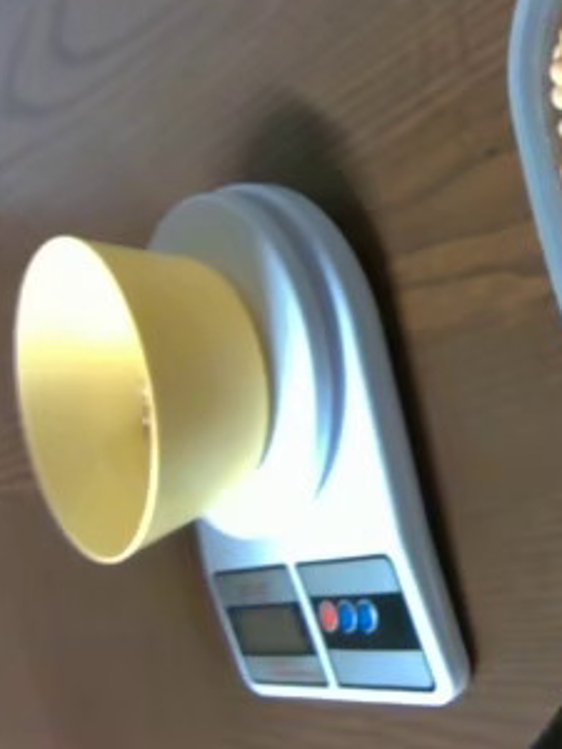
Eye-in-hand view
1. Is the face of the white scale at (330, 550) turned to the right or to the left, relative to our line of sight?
Left.
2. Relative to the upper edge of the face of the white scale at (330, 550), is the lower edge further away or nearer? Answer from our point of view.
Further away.
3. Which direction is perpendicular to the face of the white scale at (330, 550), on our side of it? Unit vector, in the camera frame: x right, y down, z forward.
x=-0.83, y=0.26, z=-0.50
